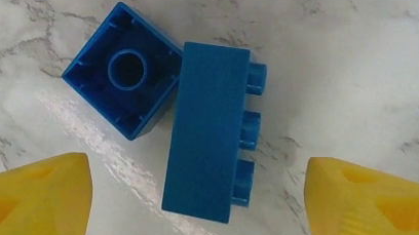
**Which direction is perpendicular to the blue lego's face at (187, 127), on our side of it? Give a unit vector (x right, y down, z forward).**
[-0.12, 0.14, -0.98]

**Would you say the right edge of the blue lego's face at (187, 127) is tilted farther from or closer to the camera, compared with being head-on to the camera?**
closer to the camera

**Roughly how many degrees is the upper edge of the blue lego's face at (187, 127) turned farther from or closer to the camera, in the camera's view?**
9° closer to the camera

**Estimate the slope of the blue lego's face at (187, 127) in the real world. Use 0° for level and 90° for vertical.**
3°

